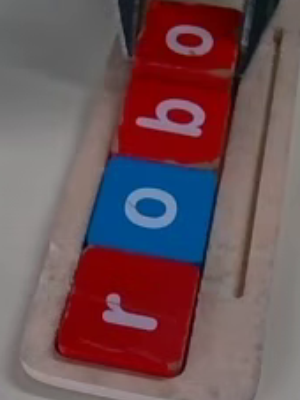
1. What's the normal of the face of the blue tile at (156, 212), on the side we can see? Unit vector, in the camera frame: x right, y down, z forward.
x=0.07, y=-0.60, z=-0.80
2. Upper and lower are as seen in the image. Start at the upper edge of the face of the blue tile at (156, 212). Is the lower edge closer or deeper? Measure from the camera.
closer
